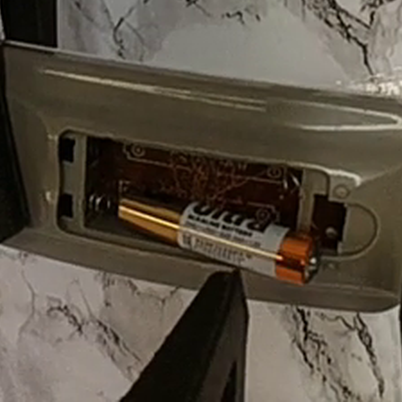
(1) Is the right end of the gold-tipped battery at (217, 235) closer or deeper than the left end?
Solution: Closer
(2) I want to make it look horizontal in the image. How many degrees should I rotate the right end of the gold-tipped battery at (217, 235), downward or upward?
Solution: Turn it 15 degrees up
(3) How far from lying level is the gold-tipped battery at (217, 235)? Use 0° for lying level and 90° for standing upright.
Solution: 3 degrees
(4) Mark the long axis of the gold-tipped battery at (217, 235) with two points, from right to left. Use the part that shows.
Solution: (319, 260) and (118, 206)
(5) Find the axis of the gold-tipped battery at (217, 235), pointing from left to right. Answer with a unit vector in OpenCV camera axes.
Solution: x=0.92, y=0.24, z=-0.32
